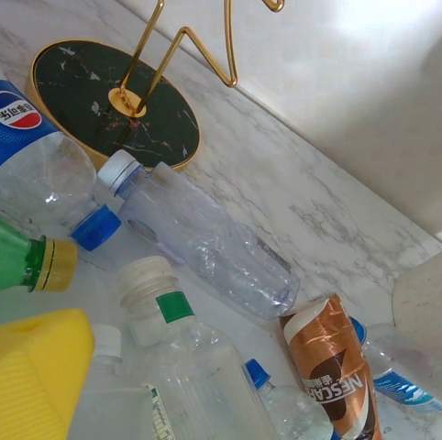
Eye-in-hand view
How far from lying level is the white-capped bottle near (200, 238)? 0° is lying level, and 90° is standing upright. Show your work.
Ends: right (288, 309); left (107, 161)
Axis, left to right (right, down, forward): (0.75, 0.64, 0.16)
Up: (0.53, -0.50, -0.68)
Result: 2°

